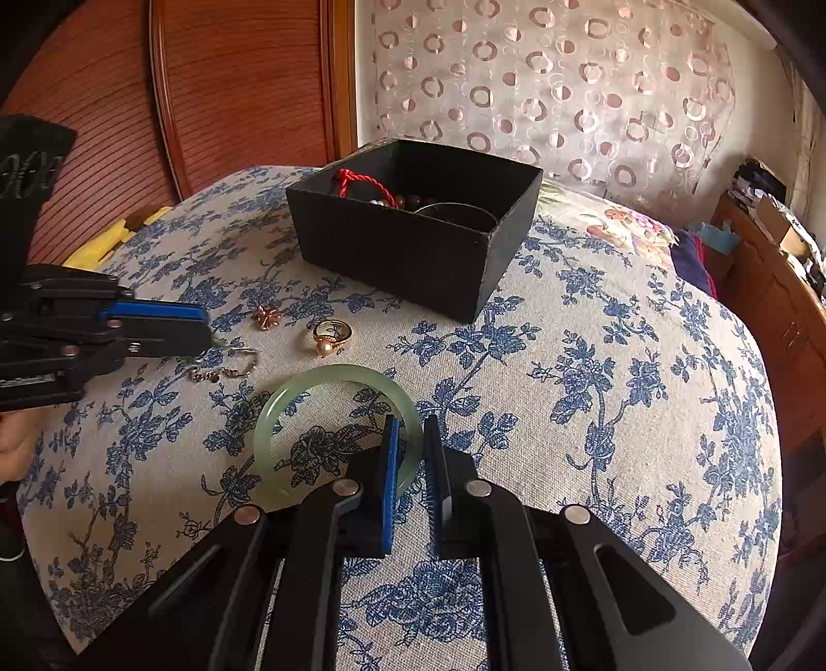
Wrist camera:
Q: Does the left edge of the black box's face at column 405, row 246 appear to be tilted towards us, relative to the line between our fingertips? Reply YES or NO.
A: NO
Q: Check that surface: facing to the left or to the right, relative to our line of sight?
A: left
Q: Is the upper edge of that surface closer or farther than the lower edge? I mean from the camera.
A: closer
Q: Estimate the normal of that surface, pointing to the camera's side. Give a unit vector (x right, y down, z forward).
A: [-0.50, 0.65, -0.57]
